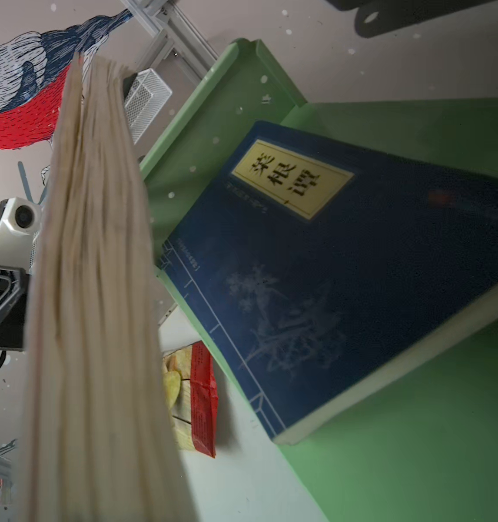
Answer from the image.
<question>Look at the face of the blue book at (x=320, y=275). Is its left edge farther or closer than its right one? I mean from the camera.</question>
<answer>farther</answer>
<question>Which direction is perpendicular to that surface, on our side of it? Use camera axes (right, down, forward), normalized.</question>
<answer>[-0.57, -0.46, -0.69]</answer>
